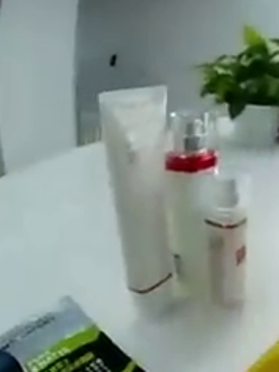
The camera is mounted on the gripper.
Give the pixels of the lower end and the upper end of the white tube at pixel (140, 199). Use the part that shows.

(157, 311) and (133, 87)

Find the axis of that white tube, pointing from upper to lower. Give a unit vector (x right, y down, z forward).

x=0.13, y=0.95, z=0.28

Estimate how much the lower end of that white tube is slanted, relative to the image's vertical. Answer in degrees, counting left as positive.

-6

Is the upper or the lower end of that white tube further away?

the lower end

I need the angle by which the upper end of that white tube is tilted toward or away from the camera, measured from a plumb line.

away from the camera by 1°

